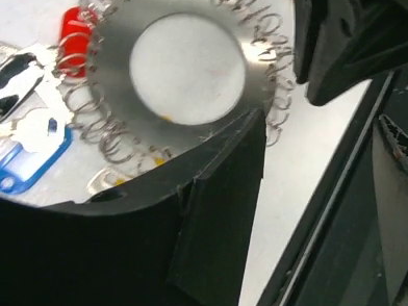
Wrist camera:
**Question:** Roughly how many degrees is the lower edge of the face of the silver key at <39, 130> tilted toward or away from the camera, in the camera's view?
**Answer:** toward the camera by 6 degrees

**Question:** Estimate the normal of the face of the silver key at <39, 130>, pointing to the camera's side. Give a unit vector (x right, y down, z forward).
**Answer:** (0.25, -0.05, -0.97)

